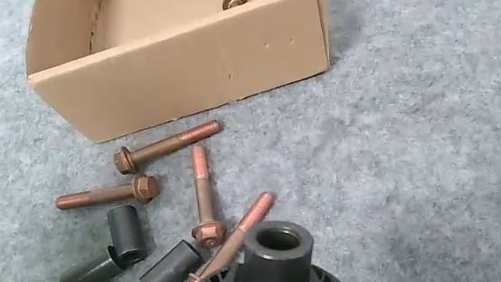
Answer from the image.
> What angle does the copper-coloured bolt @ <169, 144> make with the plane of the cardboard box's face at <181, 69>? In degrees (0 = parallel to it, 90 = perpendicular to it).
11 degrees
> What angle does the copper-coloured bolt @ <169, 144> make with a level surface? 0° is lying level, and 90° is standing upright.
6 degrees
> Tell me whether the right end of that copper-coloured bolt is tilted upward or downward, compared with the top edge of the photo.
upward
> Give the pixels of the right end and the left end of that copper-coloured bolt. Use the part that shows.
<220, 125> and <115, 165>
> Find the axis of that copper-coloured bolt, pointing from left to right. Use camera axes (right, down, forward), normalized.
(0.92, -0.38, 0.07)
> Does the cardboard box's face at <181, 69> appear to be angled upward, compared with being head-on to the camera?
no
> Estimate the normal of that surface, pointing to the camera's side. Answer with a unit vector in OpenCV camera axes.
(0.15, 0.78, -0.61)
